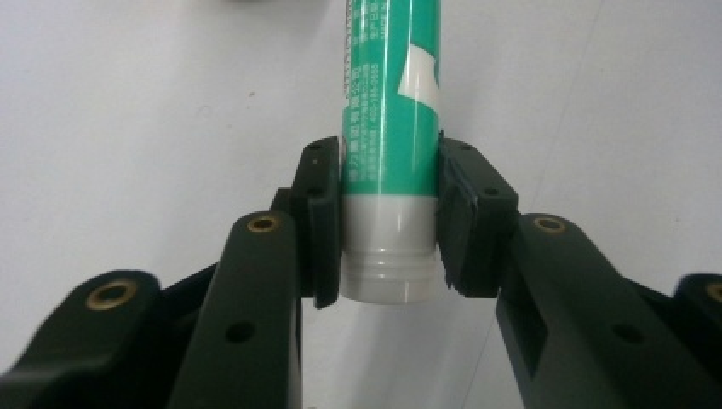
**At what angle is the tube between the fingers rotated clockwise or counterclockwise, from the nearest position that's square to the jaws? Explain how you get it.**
Ends: upper (391,0); lower (388,303)
Axis, lower to upper (right, down, forward): (0.01, -1.00, -0.01)
Fingers: (0.00, -0.30, 0.95)
Result: 1° CW

